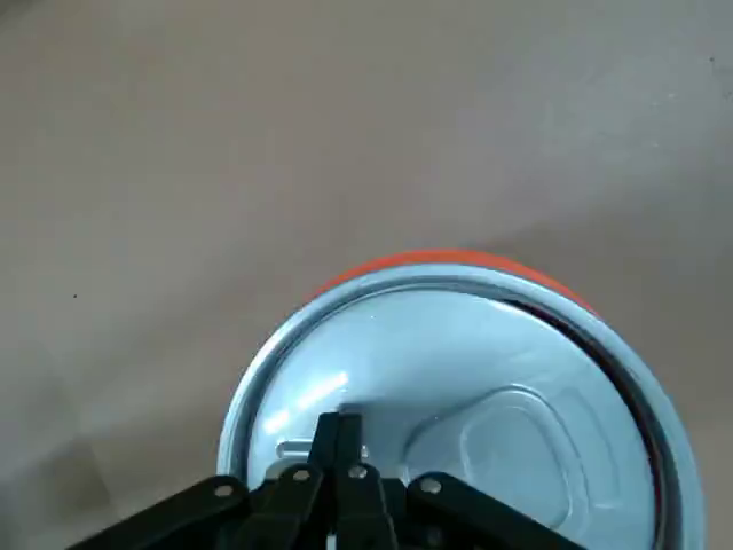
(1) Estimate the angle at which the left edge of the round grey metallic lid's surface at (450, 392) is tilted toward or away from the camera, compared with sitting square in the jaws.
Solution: away by 11 degrees
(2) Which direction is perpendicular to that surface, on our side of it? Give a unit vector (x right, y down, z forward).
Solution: (-0.19, 0.04, -0.98)
